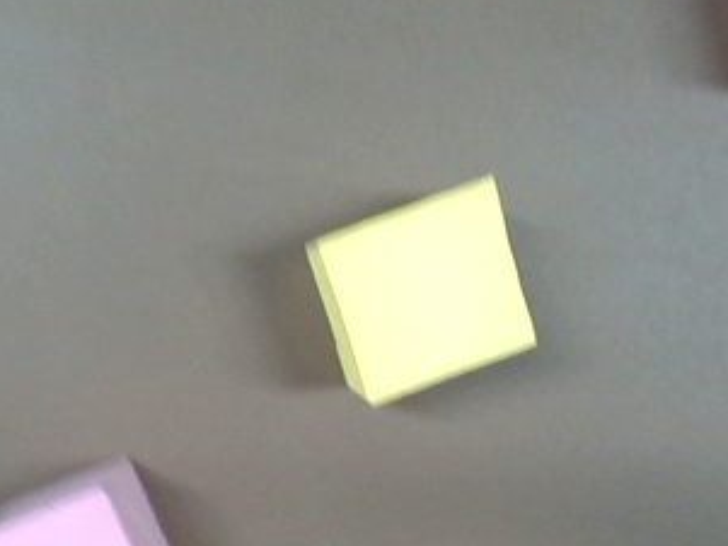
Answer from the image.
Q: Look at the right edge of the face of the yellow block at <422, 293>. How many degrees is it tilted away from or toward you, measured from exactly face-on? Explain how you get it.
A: Normal (right, down, forward): x=0.11, y=0.00, z=-0.99
Result: 10° away
